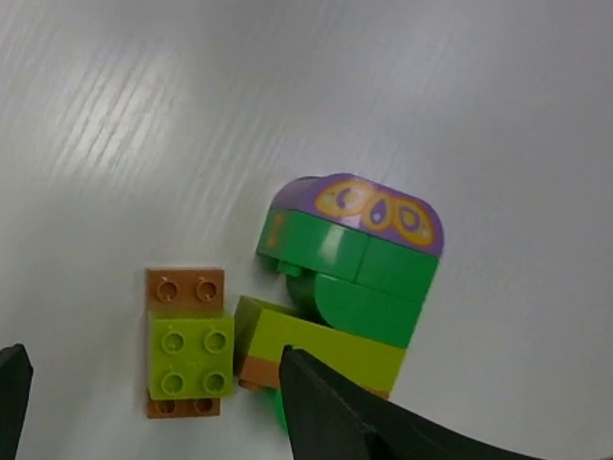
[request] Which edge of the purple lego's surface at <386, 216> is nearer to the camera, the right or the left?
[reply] The left edge.
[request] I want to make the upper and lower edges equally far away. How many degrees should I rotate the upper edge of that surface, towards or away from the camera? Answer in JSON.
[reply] {"turn": "none", "degrees": 0}
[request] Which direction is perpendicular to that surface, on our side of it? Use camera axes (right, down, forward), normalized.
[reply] (0.38, 0.02, -0.92)
